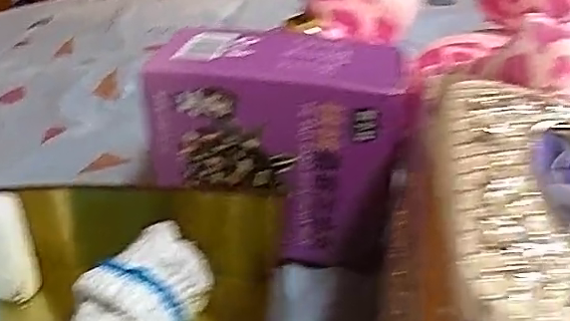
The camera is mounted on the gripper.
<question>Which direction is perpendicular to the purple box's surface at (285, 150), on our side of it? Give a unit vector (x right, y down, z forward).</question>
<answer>x=-0.23, y=0.46, z=-0.86</answer>
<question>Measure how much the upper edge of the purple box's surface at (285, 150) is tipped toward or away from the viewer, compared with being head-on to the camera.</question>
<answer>27° toward</answer>
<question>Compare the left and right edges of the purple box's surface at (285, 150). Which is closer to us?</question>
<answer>Right</answer>
